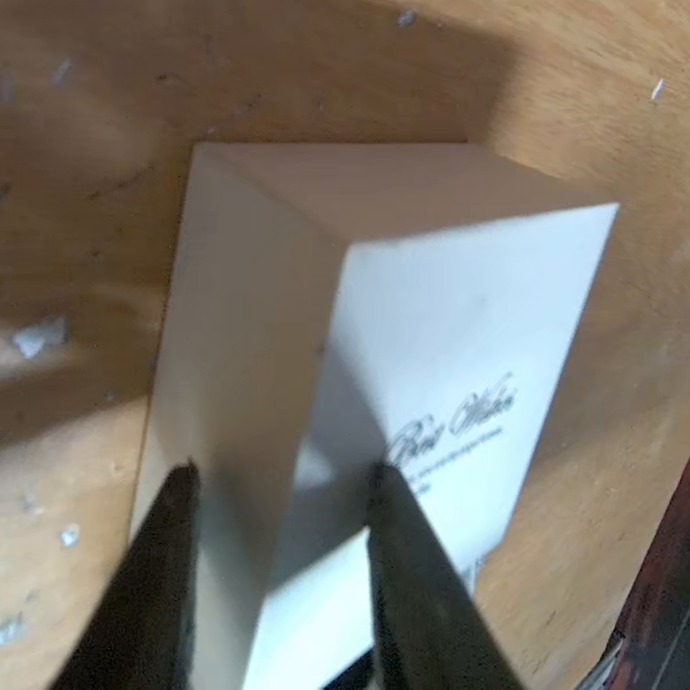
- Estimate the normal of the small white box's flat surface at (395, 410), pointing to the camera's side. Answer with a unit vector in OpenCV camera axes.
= (0.67, 0.50, -0.55)
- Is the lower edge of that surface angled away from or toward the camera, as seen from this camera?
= away from the camera
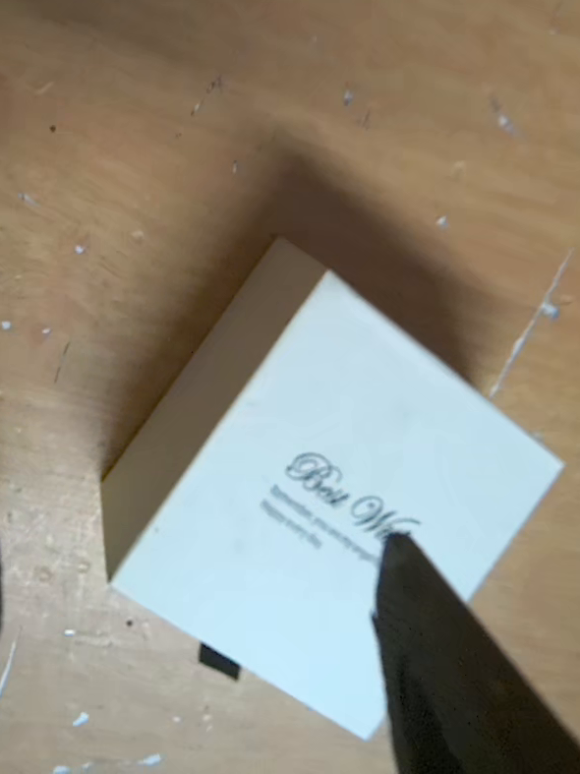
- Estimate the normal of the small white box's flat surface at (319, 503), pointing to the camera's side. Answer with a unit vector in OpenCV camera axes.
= (0.32, 0.39, -0.86)
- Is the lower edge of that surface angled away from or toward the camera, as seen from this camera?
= away from the camera
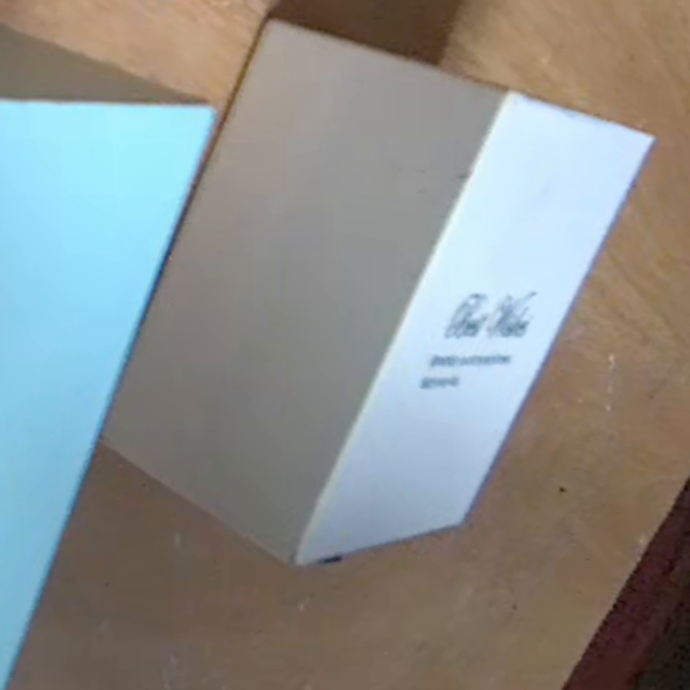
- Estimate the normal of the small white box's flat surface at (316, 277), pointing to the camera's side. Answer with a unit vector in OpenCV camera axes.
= (-0.32, 0.07, -0.94)
